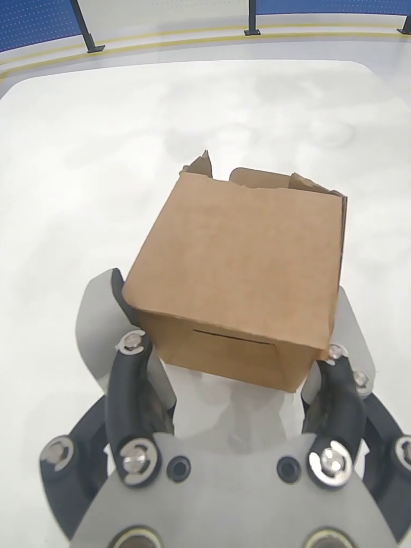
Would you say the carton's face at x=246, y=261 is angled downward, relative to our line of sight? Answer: no
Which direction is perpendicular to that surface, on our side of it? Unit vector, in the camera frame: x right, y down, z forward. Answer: x=-0.10, y=-0.57, z=-0.82
